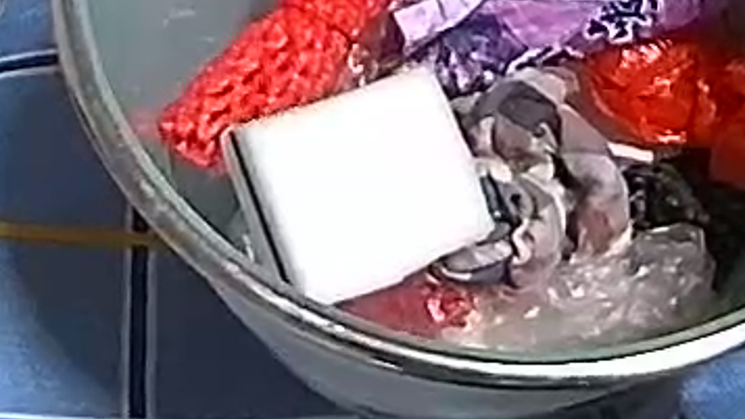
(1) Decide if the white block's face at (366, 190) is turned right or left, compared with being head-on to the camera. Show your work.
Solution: Normal (right, down, forward): [0.42, -0.01, -0.91]
Result: Right
